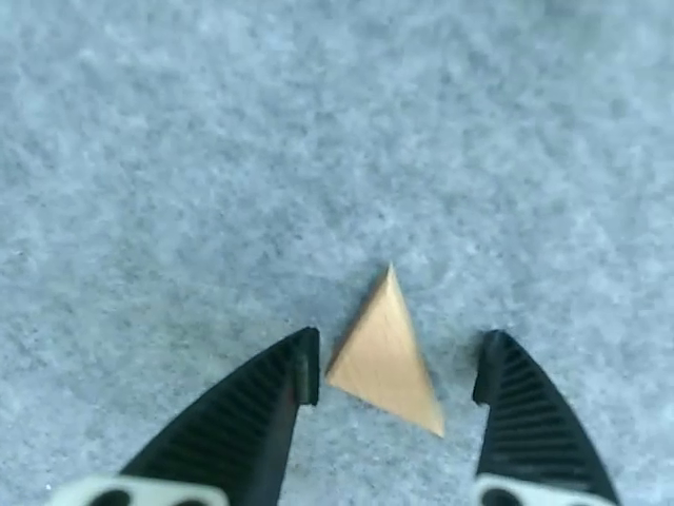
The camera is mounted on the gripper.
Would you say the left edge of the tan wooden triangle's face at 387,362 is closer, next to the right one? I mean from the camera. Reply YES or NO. NO
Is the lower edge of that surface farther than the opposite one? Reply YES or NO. YES
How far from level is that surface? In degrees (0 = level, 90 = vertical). 0 degrees
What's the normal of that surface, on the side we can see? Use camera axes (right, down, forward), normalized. [-0.24, 0.46, -0.86]
